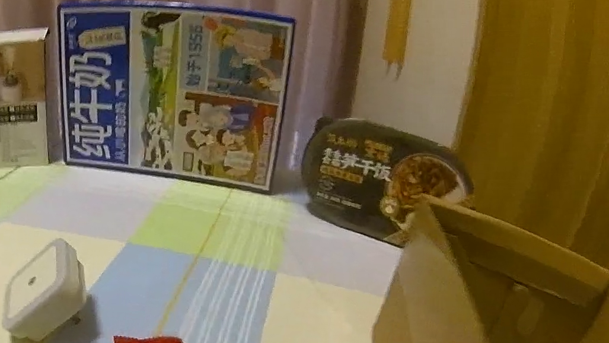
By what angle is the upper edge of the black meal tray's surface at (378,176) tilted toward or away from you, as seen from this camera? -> Toward by 2 degrees.
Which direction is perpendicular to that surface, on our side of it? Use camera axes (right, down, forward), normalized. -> [-0.10, 0.03, -0.99]
